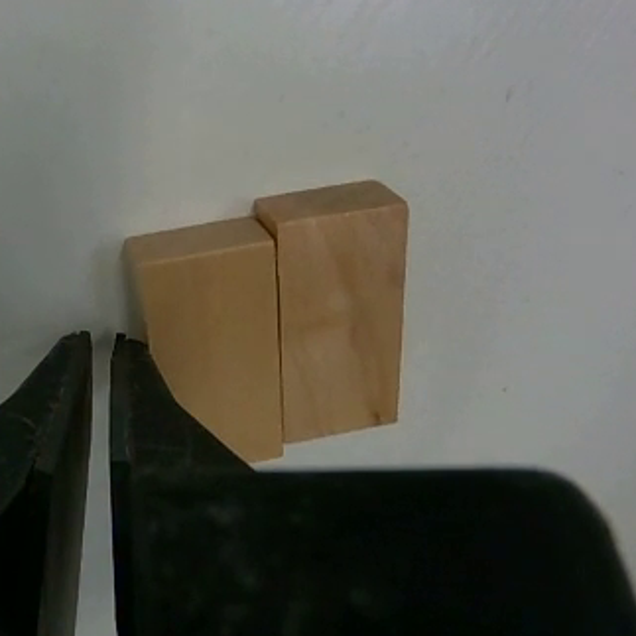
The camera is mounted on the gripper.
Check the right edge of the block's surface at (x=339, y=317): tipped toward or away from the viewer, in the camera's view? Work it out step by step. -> Normal (right, down, forward): (0.36, 0.45, -0.81)
Result: Away.
